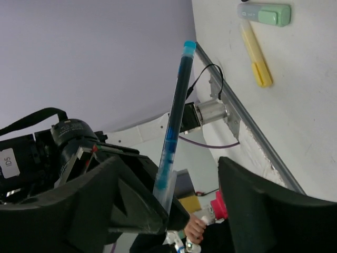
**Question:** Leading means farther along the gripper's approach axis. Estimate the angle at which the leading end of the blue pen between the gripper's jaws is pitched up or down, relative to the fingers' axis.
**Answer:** Up by 35°

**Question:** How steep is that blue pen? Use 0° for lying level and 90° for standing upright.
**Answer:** 30°

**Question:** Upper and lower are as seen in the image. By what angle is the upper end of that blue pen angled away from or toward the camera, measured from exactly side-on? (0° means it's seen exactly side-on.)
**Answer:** Away from the camera by 8°

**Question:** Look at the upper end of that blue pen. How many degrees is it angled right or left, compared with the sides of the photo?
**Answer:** Right by 11°

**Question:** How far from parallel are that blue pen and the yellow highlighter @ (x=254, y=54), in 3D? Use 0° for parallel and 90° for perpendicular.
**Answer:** 25°

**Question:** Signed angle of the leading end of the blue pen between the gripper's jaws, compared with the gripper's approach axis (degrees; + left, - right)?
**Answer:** -14

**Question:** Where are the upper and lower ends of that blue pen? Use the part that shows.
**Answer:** (x=190, y=41) and (x=158, y=211)

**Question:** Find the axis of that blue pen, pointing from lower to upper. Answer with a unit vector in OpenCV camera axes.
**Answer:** (0.19, -0.97, 0.12)

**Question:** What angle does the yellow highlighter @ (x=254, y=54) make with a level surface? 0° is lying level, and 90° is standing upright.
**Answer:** 4°

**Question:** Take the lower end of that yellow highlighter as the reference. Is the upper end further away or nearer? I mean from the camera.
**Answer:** Further away

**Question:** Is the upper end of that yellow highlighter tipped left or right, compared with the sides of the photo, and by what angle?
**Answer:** Left by 19°

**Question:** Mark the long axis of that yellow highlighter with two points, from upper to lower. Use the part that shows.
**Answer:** (x=242, y=20) and (x=266, y=87)

